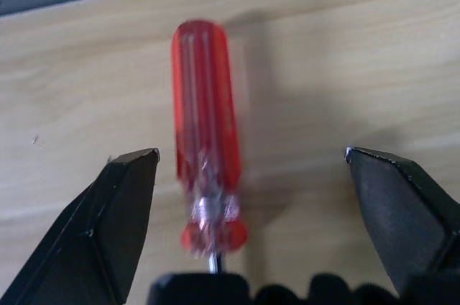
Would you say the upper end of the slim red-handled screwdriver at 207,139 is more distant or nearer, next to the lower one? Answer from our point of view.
more distant

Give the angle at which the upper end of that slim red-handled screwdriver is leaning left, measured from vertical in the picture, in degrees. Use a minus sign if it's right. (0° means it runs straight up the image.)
6

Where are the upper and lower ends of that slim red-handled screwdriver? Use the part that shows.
195,19 and 220,261

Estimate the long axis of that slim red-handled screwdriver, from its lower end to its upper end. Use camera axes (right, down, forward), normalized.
x=-0.11, y=-0.98, z=0.15

